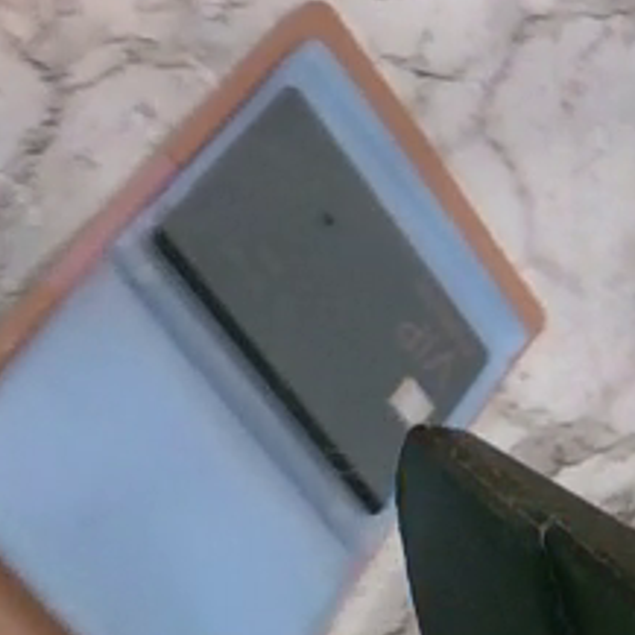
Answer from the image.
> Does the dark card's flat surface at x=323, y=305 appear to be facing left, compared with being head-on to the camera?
Nope
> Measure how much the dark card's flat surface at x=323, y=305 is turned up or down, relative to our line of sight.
Up by 6°
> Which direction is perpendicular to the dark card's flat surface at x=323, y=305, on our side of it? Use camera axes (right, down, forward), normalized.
x=0.63, y=-0.07, z=-0.77
